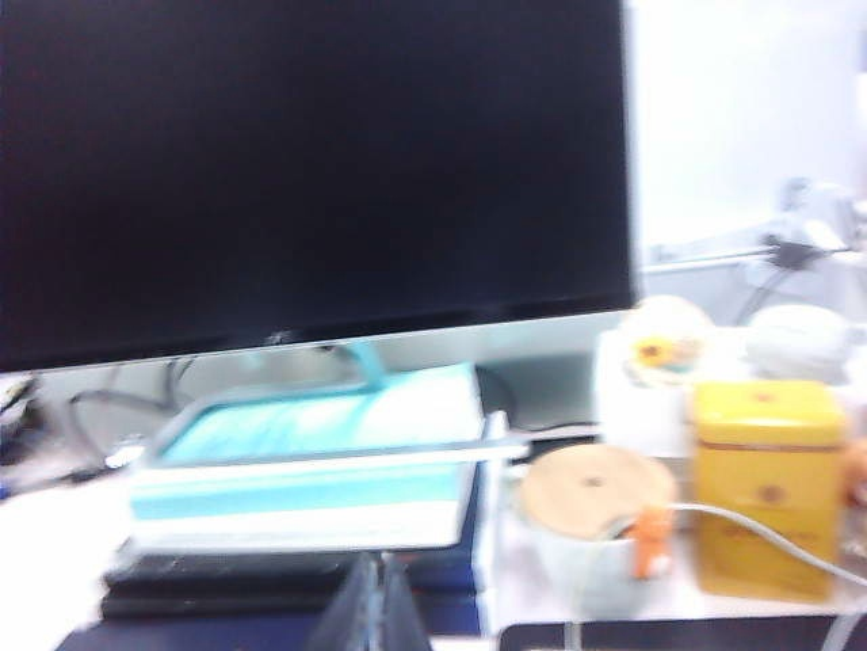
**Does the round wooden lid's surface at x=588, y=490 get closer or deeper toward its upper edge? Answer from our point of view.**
deeper

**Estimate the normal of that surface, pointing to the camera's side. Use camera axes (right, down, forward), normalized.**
[-0.18, -0.91, -0.37]

